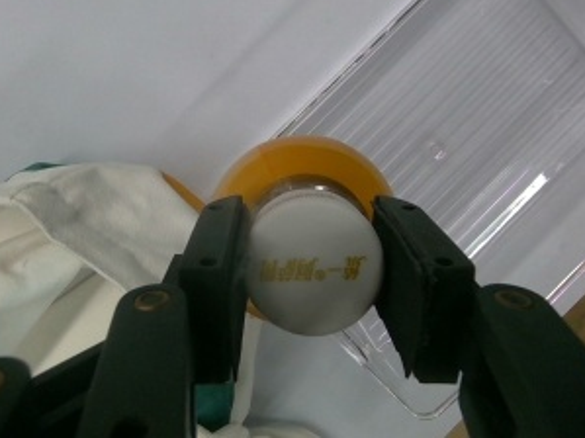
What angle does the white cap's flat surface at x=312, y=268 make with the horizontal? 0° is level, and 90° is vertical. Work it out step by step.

Normal (right, down, forward): [0.06, 0.15, -0.99]
Up: [0.14, 0.10, -0.99]
Result: 5 deg

